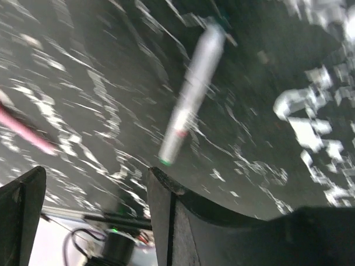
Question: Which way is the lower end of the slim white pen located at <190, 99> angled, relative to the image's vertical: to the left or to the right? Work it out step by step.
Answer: Ends: lower <163, 163>; upper <219, 24>
Result: To the left.

